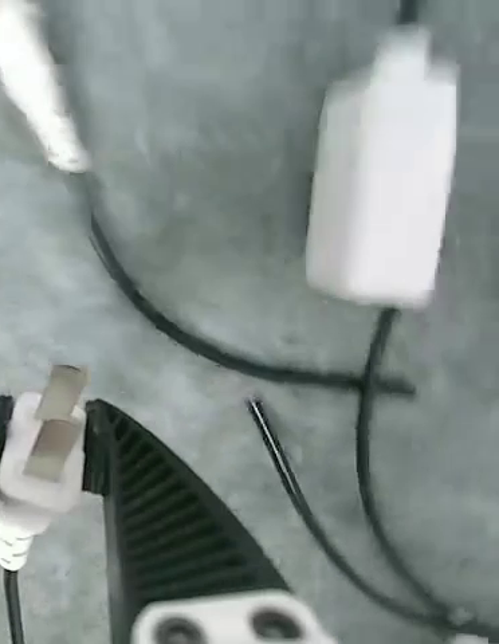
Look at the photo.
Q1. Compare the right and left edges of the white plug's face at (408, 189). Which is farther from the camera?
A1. The right edge.

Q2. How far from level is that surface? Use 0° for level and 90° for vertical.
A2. 5°.

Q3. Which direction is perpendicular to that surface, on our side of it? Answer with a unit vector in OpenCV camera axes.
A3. x=0.15, y=0.28, z=-0.95

